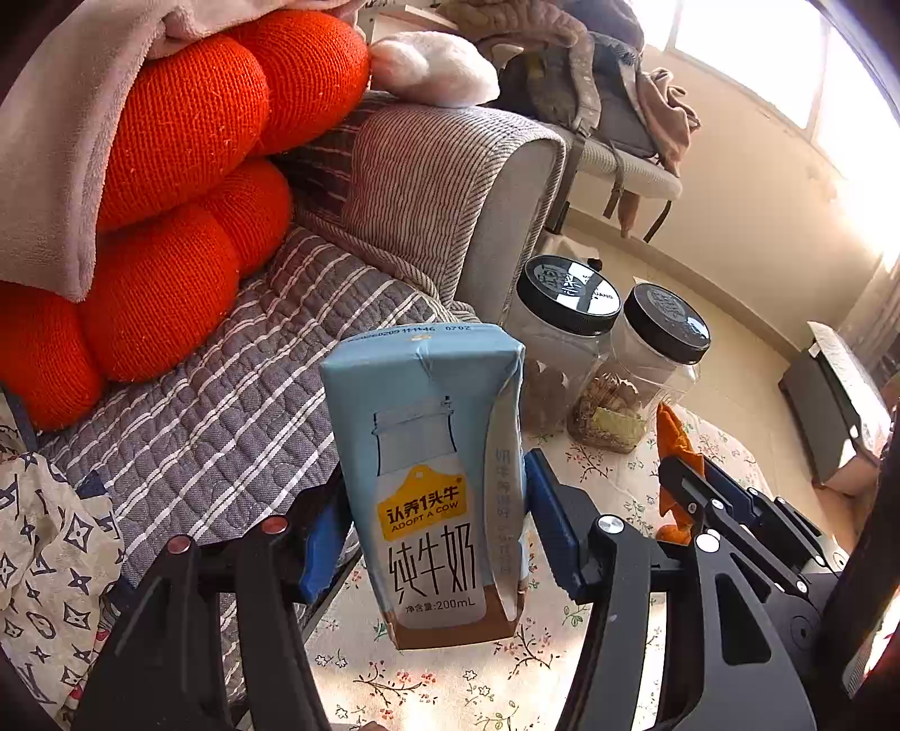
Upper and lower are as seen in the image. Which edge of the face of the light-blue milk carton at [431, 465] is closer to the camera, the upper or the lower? upper
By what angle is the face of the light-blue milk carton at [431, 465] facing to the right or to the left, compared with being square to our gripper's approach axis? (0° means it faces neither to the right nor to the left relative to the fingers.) right by 5 degrees
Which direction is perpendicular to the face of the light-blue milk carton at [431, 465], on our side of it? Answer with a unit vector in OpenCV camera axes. (0.12, 0.19, -0.97)
